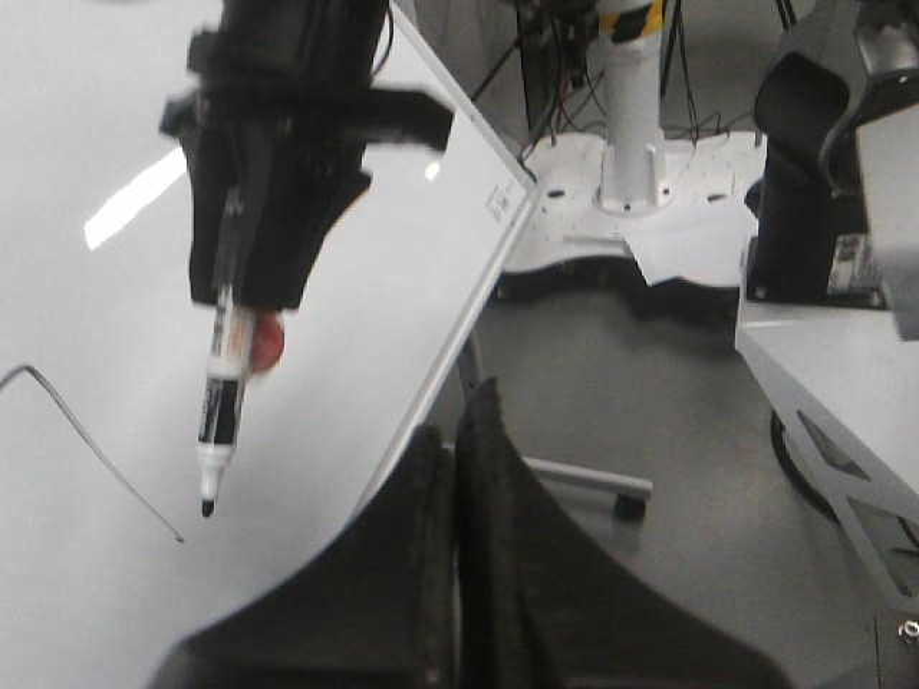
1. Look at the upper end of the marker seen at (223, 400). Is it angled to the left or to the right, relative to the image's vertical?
Right
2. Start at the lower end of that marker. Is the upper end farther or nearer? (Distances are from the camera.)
Nearer
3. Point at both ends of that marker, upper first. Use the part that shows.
(239, 289) and (206, 517)
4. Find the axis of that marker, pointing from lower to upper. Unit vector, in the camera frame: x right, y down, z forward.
(0.16, -0.98, -0.12)
